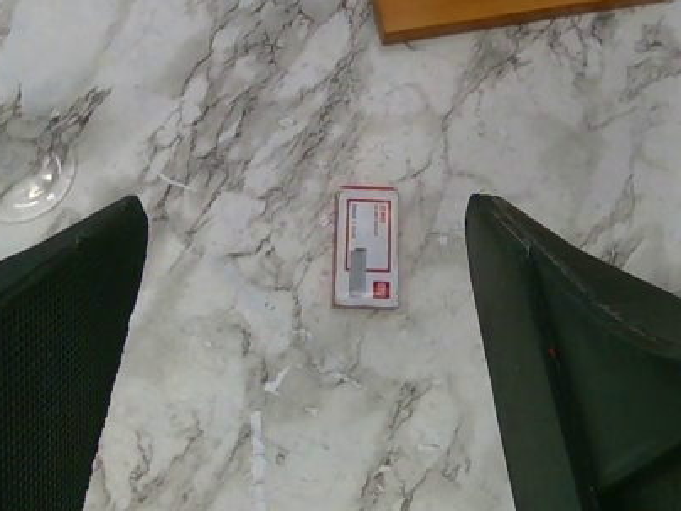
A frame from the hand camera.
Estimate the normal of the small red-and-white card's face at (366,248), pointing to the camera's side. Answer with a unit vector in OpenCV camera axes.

[0.04, -0.14, -0.99]

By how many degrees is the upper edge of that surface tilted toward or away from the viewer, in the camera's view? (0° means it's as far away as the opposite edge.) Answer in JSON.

{"direction": "away", "degrees": 9}

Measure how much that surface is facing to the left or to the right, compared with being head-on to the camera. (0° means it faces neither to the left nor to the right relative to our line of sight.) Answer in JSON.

{"direction": "right", "degrees": 5}

